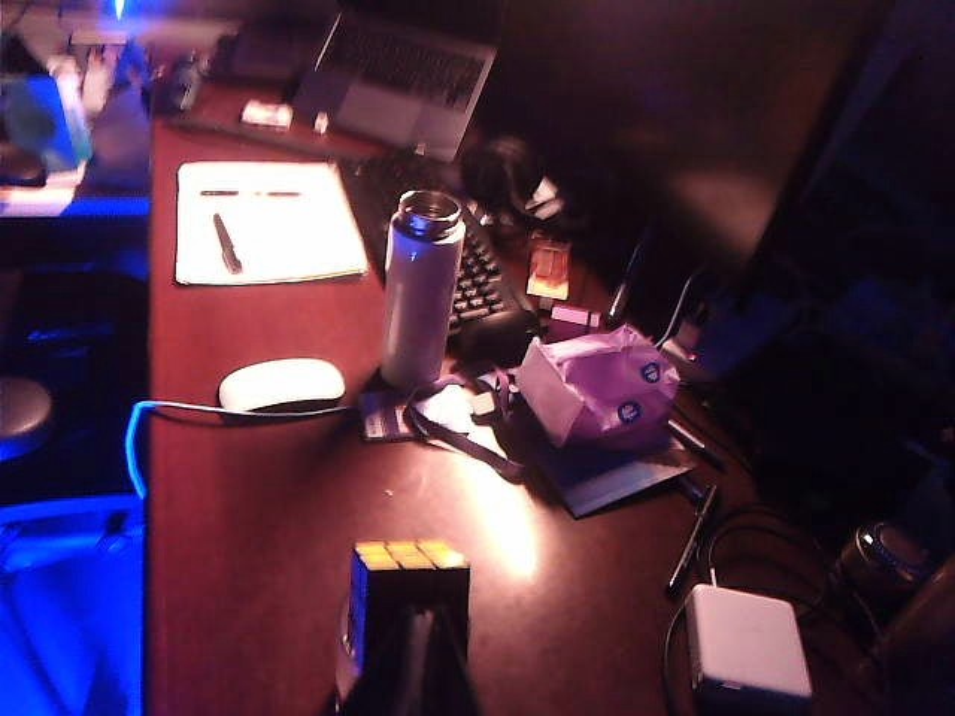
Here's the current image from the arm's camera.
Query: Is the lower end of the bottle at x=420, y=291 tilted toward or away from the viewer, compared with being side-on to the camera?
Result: Away.
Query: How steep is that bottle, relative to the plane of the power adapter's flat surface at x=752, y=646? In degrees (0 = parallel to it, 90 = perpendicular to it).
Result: 88°.
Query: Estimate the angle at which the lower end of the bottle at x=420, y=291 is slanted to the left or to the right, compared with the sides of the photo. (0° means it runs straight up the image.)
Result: Left by 6°.
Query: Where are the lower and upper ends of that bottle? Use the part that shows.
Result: x=409, y=390 and x=431, y=190
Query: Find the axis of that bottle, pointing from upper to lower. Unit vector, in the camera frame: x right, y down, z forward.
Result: x=-0.15, y=0.78, z=0.61
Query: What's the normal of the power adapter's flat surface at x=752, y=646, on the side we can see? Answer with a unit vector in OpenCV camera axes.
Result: x=0.13, y=-0.77, z=-0.63
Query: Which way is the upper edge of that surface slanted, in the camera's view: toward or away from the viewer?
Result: Away.
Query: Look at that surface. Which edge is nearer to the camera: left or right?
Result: Left.
